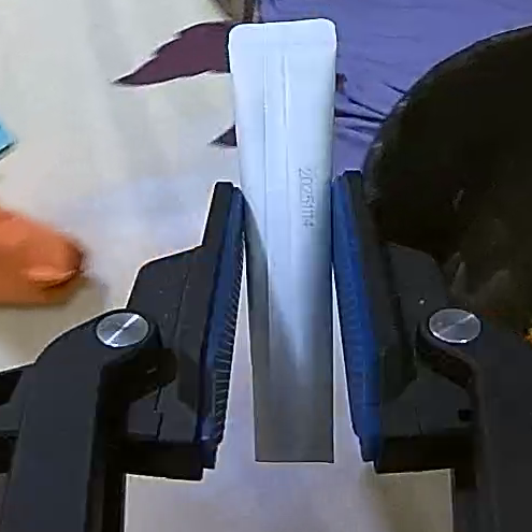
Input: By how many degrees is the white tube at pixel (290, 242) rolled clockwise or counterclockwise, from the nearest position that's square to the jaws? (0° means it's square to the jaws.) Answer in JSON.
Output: {"direction": "none", "degrees": 0}
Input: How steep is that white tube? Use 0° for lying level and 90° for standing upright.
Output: 23°
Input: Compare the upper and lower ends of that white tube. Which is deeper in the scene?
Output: upper
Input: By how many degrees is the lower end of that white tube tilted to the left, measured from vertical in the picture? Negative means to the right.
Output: 0
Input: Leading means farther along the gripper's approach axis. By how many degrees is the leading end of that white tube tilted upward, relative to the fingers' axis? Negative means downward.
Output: 48
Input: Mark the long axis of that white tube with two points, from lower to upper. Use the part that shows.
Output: (291, 462) and (288, 20)
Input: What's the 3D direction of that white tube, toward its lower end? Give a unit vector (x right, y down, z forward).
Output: [0.00, 0.99, -0.11]
